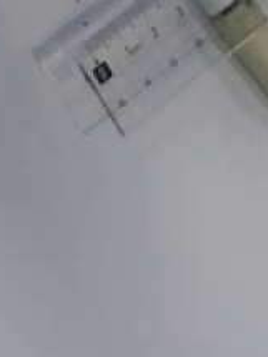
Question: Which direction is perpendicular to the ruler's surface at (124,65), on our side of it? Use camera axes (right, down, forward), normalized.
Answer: (0.51, -0.06, -0.86)

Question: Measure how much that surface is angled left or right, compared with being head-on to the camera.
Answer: 30° right

